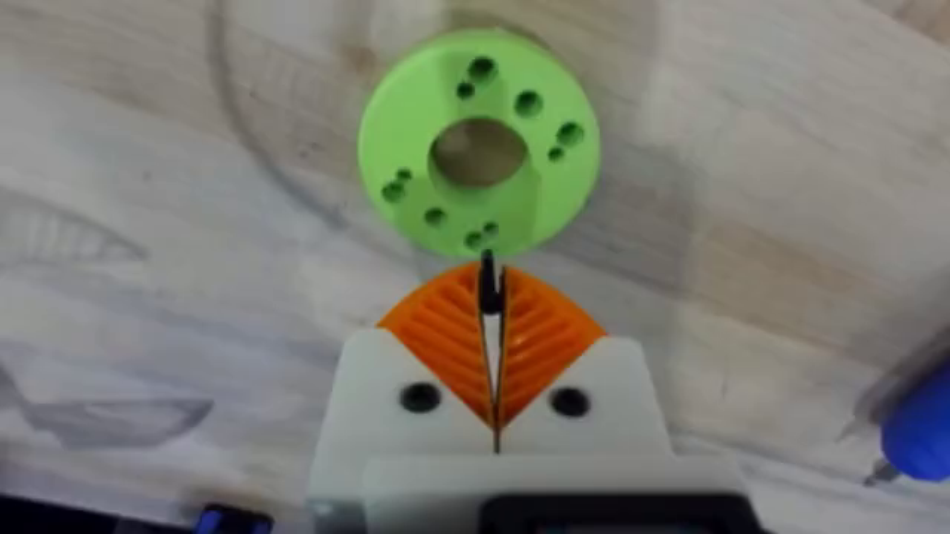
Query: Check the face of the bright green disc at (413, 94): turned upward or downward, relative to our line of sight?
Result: Down
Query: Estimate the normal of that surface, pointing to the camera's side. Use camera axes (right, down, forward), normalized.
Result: (0.00, 0.60, -0.80)
